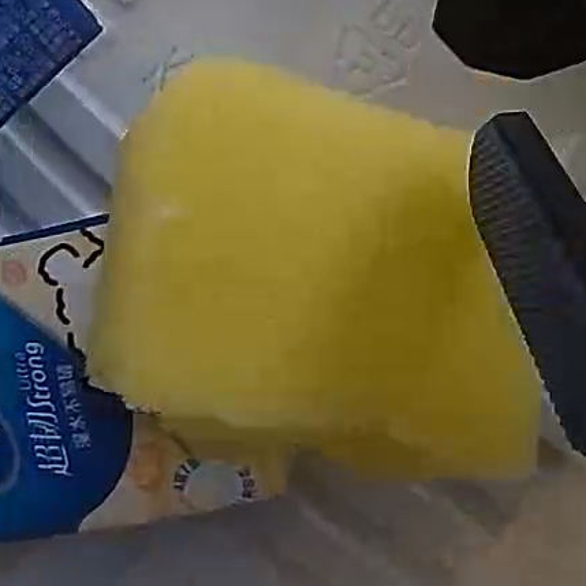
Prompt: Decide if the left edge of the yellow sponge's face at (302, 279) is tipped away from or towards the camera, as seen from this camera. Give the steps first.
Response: Normal (right, down, forward): x=0.24, y=-0.08, z=-0.97
Result: towards the camera

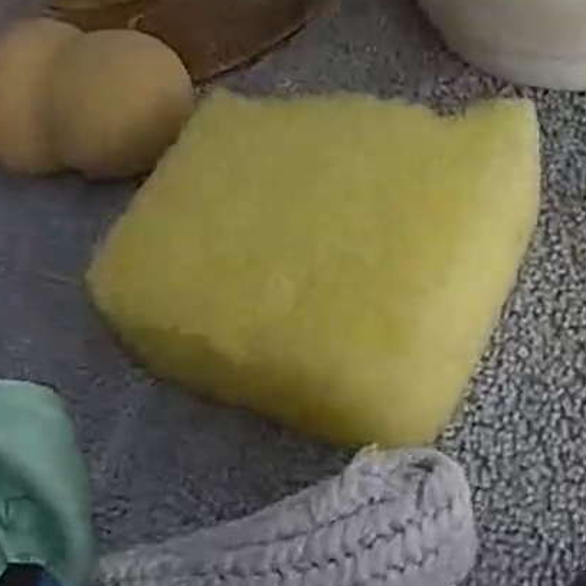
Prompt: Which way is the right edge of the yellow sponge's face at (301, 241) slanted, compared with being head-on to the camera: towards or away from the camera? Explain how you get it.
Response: Normal (right, down, forward): x=-0.30, y=-0.54, z=-0.78
Result: towards the camera

